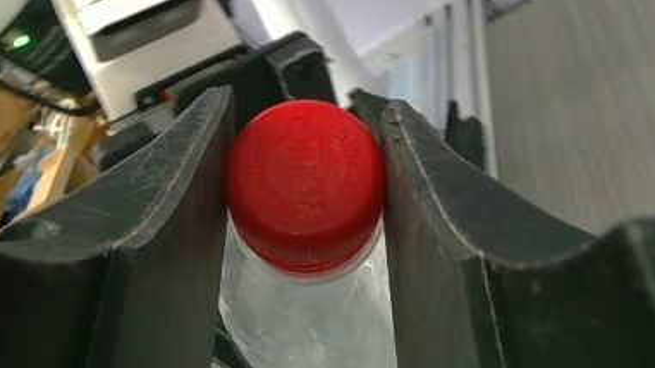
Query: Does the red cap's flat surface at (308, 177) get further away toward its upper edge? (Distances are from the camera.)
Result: yes
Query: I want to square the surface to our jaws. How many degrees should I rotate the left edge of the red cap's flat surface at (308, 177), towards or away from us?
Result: turn it 2° away from us
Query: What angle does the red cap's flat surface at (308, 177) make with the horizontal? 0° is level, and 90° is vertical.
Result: 50°
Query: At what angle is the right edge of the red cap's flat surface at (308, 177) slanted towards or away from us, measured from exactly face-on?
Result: 2° away from us
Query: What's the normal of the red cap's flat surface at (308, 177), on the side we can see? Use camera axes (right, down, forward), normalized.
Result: [0.06, -0.35, -0.94]
